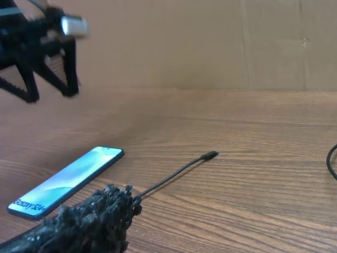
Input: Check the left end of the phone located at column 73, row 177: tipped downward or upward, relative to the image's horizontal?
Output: down
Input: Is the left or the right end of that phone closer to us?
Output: left
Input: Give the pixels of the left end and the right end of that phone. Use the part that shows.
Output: column 15, row 218 and column 118, row 144
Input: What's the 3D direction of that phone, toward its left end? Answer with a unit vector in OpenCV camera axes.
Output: [-0.59, 0.50, -0.63]
